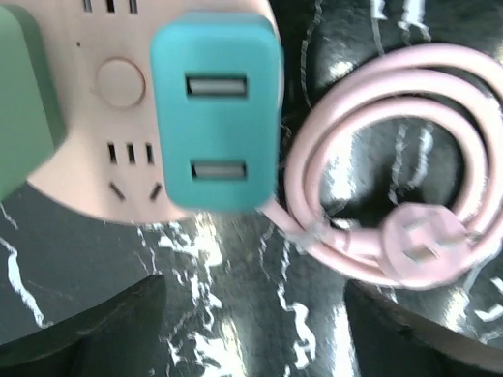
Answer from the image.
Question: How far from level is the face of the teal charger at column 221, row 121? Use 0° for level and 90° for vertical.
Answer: 1°

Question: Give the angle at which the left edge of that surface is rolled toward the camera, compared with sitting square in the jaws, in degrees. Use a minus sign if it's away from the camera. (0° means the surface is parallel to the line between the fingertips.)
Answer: 1

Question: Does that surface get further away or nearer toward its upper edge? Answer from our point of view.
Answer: nearer

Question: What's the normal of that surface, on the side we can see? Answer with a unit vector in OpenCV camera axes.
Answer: x=0.00, y=0.43, z=-0.90

